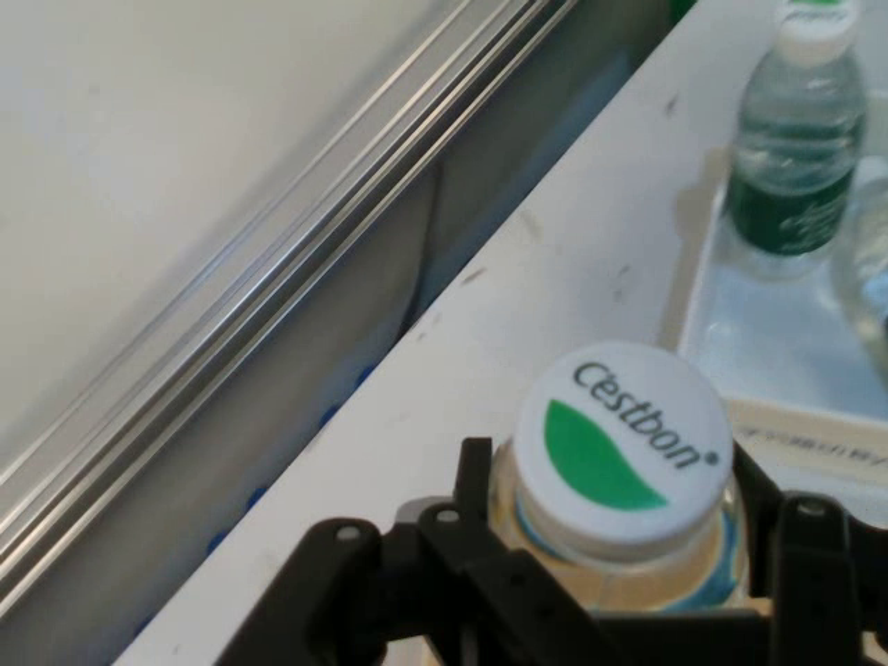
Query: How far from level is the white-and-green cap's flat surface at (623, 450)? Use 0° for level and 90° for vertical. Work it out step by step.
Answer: Normal (right, down, forward): x=-0.18, y=-0.61, z=-0.77
Up: x=-0.29, y=-0.46, z=-0.84
Result: 12°.
